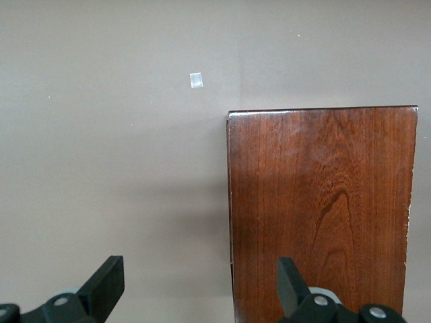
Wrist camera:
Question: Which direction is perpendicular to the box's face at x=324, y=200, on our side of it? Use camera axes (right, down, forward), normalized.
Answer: (0.00, 0.14, -0.99)

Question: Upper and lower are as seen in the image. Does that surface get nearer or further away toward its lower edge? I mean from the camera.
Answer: further away

